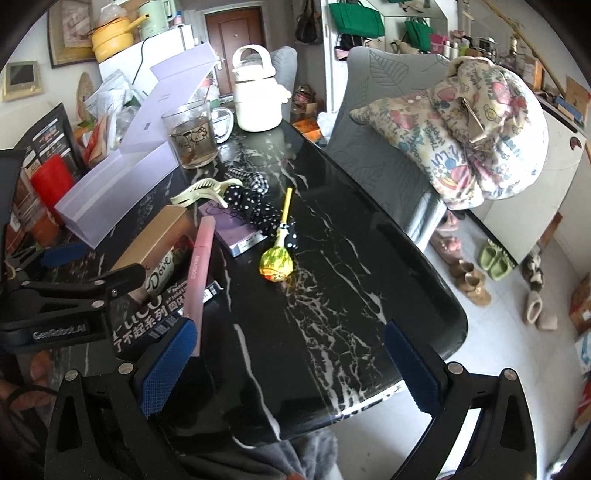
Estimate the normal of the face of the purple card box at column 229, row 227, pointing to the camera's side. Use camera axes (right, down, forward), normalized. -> (-0.09, -0.66, -0.74)
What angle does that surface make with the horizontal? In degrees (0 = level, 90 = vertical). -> 2 deg.
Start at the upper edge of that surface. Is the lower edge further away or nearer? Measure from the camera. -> Nearer.
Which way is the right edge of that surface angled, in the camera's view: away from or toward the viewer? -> Toward.
